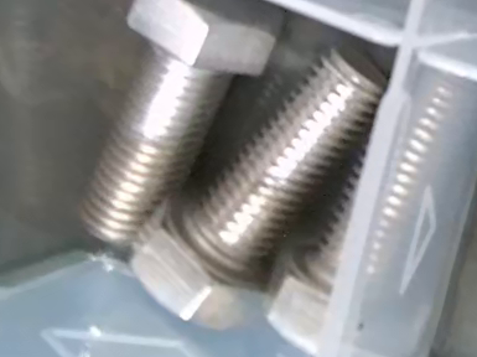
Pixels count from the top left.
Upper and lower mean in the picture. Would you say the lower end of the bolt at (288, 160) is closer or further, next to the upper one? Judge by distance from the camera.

further

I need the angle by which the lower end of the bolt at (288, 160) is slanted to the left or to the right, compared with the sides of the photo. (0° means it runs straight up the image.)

40° to the left

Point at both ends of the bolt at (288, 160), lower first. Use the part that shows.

(198, 267) and (369, 62)

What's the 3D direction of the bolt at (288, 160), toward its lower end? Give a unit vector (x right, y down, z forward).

[-0.59, 0.73, 0.34]

